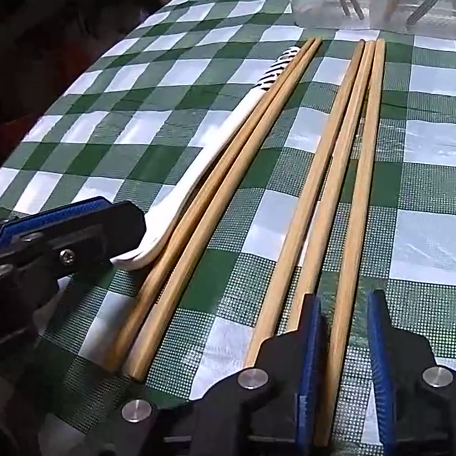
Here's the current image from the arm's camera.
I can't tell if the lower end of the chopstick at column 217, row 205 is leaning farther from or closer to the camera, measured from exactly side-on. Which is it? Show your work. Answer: Ends: lower column 134, row 379; upper column 319, row 39
Axis, upper to lower (right, down, forward): x=-0.40, y=0.79, z=-0.47
Result: Closer.
